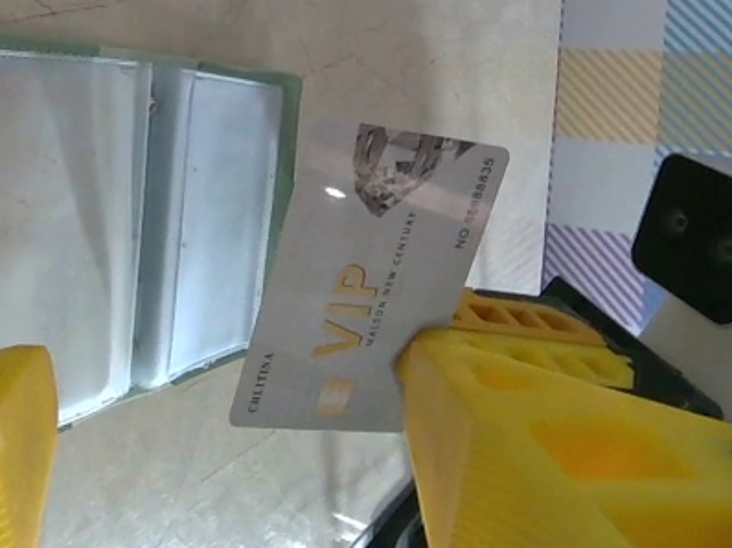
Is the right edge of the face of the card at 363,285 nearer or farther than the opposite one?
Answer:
farther
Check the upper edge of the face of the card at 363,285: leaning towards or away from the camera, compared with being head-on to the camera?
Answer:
towards
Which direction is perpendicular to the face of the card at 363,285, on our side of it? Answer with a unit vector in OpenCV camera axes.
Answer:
(0.39, 0.51, -0.77)
